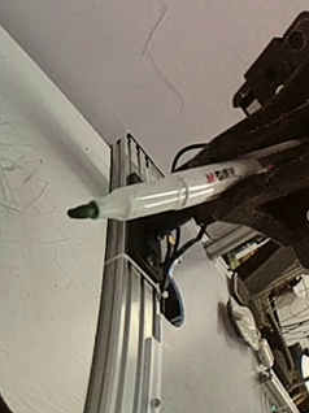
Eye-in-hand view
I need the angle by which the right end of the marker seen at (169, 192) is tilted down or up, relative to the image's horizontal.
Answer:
Up by 16°
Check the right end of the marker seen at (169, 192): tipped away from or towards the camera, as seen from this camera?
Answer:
Away from the camera
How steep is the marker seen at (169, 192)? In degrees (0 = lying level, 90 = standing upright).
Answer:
30°
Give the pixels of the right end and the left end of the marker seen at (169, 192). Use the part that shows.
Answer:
(267, 162) and (69, 218)
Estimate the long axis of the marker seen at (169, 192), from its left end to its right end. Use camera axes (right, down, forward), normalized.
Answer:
(0.73, -0.19, 0.66)
